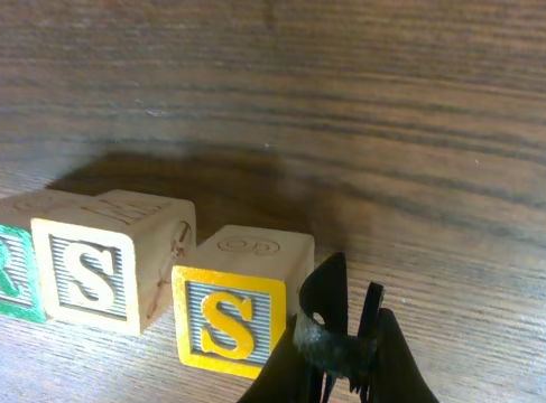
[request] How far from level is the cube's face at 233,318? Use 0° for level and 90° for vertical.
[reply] 2 degrees
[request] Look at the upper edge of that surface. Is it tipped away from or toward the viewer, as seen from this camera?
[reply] toward
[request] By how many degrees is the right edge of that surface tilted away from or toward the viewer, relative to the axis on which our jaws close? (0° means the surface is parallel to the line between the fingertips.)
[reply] 10 degrees toward
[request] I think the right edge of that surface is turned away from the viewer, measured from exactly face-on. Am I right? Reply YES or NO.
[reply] NO
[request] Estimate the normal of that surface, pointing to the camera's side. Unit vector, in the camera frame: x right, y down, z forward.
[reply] [-0.30, 0.27, -0.92]
